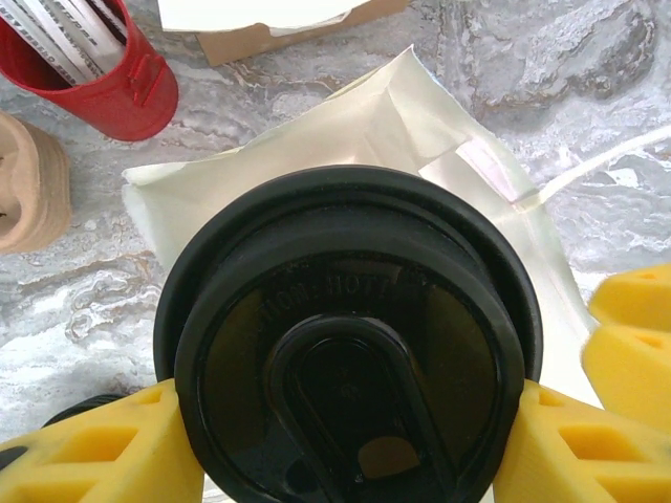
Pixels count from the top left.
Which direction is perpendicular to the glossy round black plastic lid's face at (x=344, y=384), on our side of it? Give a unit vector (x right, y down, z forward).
(-0.01, 0.26, -0.97)

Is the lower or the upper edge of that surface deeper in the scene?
lower

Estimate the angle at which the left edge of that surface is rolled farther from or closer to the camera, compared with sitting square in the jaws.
closer by 1 deg

